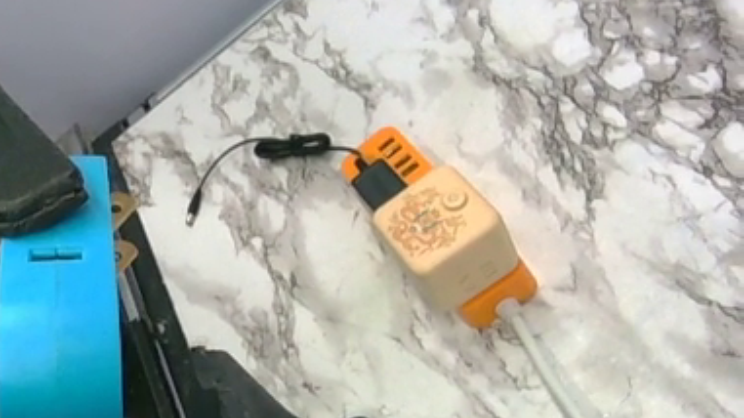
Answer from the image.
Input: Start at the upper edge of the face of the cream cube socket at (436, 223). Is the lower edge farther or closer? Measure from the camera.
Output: closer
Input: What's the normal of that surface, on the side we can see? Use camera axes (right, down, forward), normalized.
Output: (-0.32, -0.47, -0.82)
